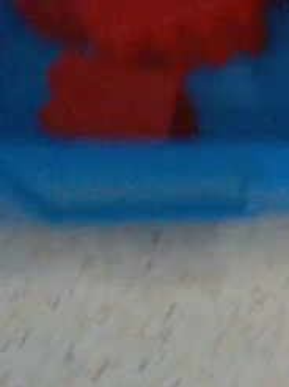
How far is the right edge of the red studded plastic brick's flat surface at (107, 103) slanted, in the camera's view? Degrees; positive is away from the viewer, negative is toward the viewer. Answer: -17
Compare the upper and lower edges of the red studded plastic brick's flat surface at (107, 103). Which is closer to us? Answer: Lower
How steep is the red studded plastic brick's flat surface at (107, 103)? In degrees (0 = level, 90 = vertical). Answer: 1 deg
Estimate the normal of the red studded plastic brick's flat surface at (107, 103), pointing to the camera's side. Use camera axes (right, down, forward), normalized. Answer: (-0.23, -0.37, -0.90)
